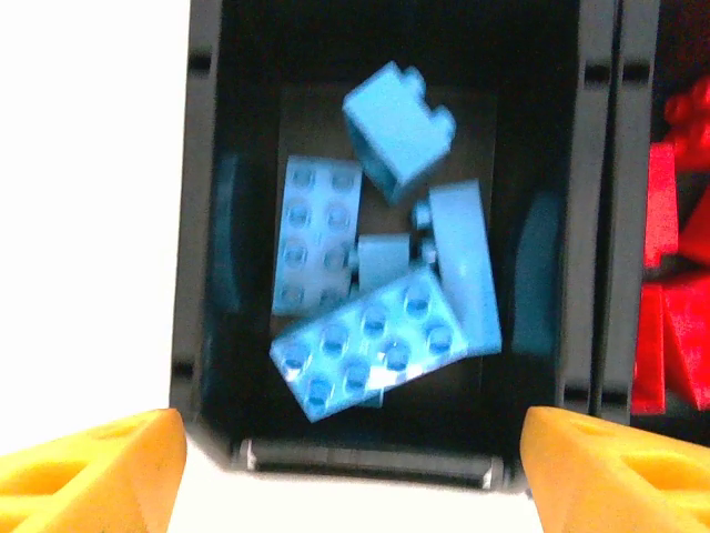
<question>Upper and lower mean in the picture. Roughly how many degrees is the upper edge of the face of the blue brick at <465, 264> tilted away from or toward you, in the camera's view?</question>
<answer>0°.</answer>
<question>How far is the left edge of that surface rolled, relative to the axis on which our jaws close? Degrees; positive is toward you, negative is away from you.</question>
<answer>-4</answer>
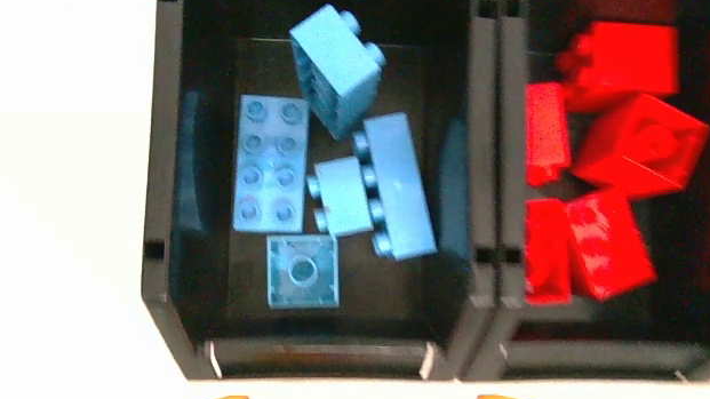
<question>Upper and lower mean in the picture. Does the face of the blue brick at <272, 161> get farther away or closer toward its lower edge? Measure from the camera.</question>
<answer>Closer.</answer>
